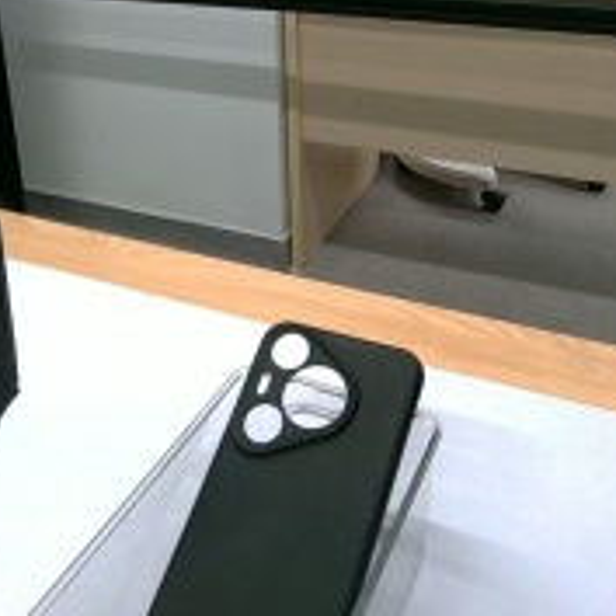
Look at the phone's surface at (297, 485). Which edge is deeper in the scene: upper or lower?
Upper.
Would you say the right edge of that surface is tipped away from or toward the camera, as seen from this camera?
Toward.
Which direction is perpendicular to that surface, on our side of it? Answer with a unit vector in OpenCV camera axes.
(-0.19, -0.46, -0.87)
